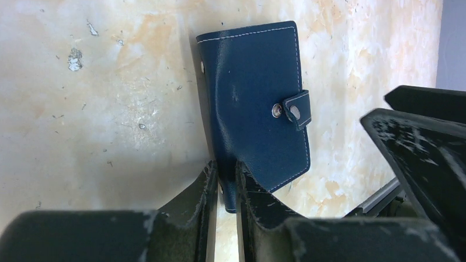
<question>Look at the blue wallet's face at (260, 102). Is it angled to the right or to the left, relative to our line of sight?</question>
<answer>right</answer>
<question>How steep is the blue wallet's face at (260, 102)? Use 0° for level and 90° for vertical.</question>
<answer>8 degrees</answer>
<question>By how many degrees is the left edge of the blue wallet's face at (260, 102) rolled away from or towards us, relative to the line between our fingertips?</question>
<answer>31 degrees towards</answer>
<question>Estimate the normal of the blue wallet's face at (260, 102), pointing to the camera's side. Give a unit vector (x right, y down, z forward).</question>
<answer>x=0.54, y=0.16, z=-0.82</answer>
